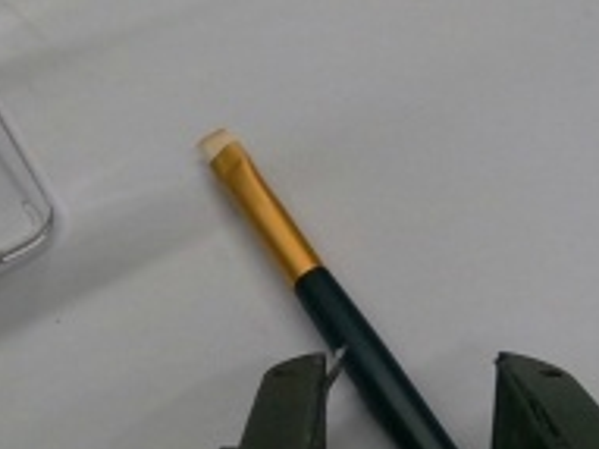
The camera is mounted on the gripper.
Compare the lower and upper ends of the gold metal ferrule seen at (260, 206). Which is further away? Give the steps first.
Ends: upper (211, 134); lower (307, 274)
Axis, lower to upper (right, down, forward): [-0.47, -0.65, 0.60]
Result: Upper

